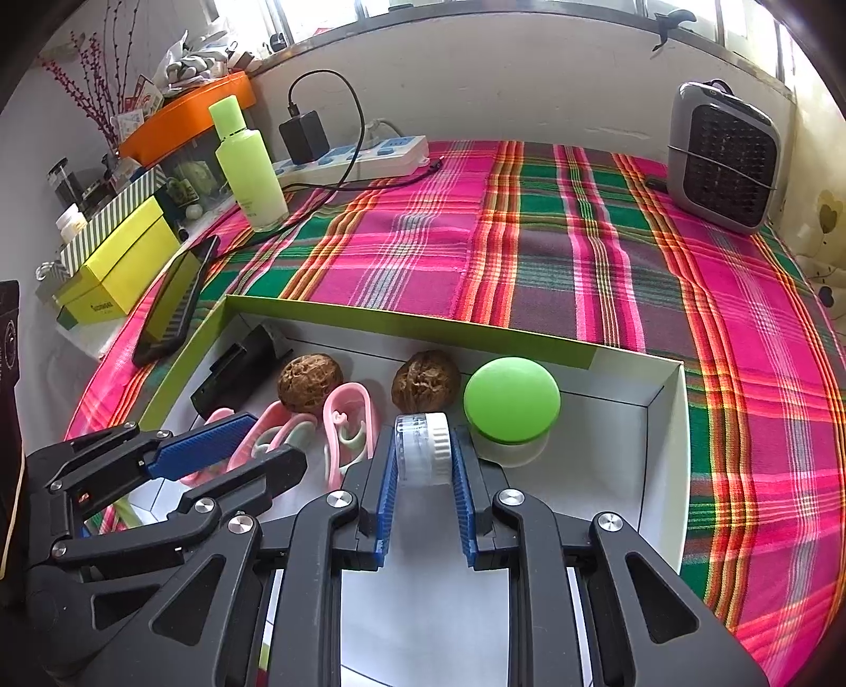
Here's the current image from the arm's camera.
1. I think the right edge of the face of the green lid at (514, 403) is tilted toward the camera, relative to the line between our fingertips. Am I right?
yep
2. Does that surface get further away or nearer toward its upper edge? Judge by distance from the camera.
further away
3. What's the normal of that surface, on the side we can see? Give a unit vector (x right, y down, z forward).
(-0.21, -0.57, -0.79)
